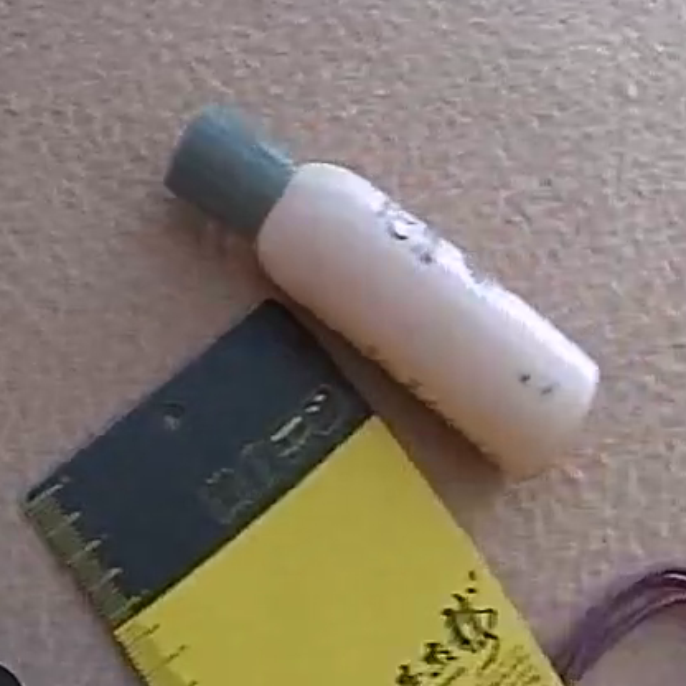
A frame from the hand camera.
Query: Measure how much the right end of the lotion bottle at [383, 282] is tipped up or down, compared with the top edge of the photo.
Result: Down by 38°
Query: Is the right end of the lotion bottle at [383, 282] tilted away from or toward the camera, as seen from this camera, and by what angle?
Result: Toward the camera by 1°
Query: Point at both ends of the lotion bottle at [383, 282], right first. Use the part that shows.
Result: [569, 443] and [182, 135]
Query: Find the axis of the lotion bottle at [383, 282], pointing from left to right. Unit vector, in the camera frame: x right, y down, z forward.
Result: x=0.80, y=0.59, z=-0.02
